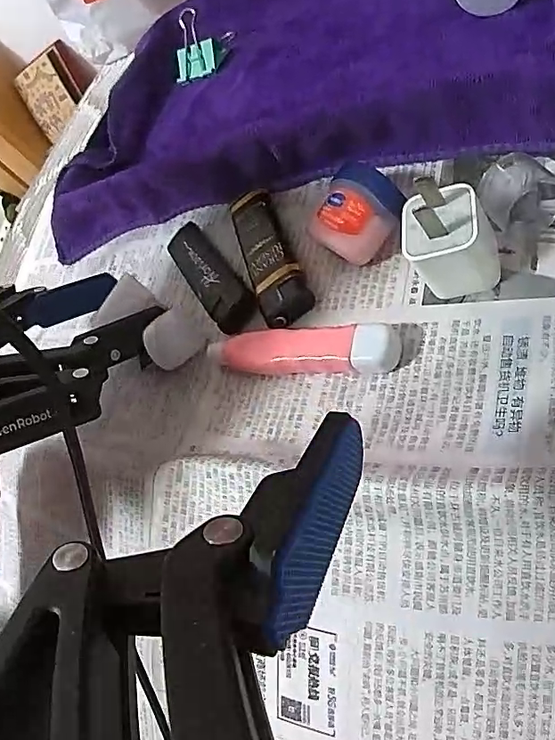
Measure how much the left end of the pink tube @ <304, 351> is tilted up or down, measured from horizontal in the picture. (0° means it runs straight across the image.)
down by 3 degrees
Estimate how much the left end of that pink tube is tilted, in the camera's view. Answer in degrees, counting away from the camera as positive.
38
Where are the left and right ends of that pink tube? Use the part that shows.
<209, 356> and <401, 346>
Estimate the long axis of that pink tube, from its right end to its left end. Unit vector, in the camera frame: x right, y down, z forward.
[-0.77, 0.03, 0.63]
